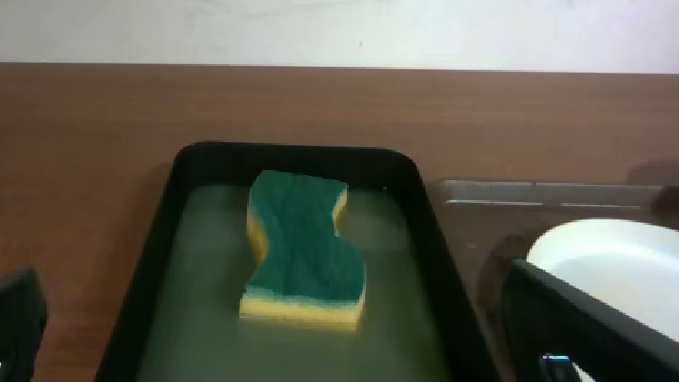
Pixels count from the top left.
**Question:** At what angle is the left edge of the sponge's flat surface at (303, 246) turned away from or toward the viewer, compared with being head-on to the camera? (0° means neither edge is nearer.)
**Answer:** toward by 7 degrees

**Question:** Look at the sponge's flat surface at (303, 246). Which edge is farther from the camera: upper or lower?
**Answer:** upper

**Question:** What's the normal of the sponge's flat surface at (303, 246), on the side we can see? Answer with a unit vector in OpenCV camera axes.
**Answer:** x=0.13, y=-0.79, z=-0.61

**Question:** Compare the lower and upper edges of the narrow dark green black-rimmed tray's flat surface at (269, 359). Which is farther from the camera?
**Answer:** upper

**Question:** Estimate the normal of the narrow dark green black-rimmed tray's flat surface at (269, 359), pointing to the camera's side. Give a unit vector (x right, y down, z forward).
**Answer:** x=0.11, y=-0.79, z=-0.61

